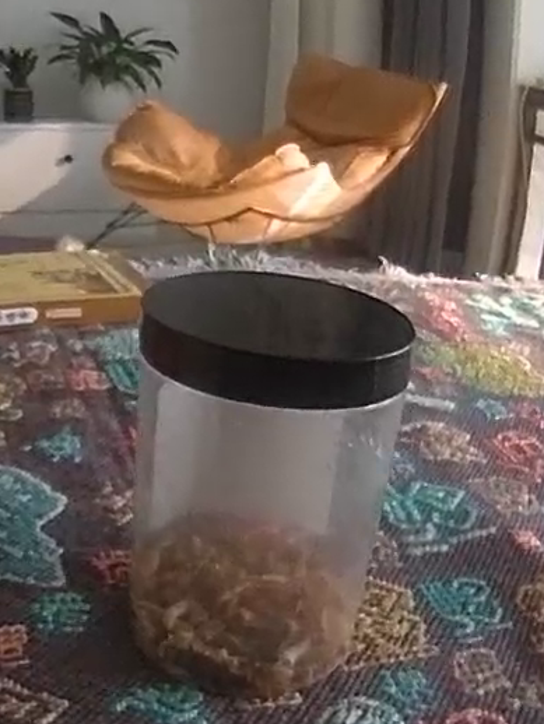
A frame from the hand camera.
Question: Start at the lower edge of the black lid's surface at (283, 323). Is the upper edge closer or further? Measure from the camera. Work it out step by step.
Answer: Normal (right, down, forward): [0.11, -0.93, -0.36]
Result: Further.

